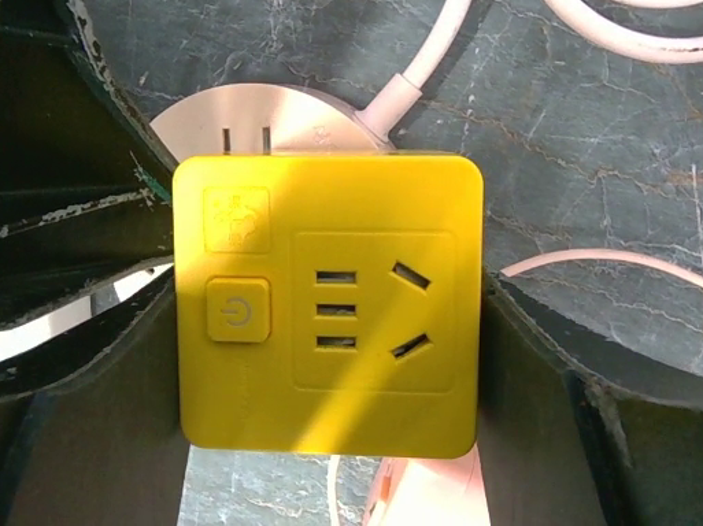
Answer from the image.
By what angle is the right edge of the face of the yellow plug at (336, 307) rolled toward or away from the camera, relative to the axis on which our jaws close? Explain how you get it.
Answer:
Normal (right, down, forward): [-0.04, 0.19, -0.98]
Line between the fingertips: [1.00, 0.00, 0.02]
Result: 4 degrees toward
